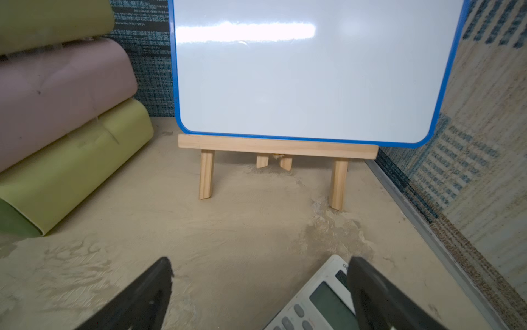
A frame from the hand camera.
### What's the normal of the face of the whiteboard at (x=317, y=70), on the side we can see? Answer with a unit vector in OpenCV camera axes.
[-0.01, 0.28, -0.96]

